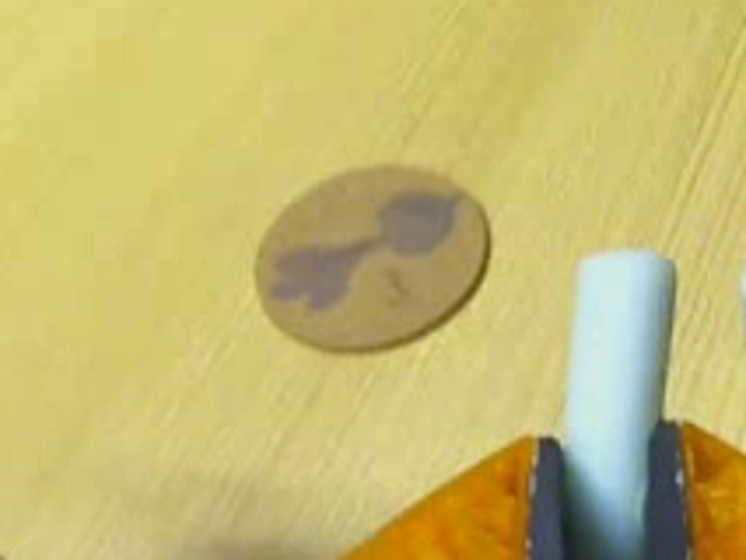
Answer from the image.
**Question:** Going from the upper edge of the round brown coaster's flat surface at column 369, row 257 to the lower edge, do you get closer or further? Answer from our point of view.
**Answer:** Closer.

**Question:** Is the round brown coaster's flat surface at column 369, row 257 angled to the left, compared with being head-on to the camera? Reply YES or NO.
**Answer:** YES

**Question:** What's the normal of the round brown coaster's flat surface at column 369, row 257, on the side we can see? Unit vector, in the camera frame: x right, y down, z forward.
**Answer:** [-0.28, -0.56, -0.78]

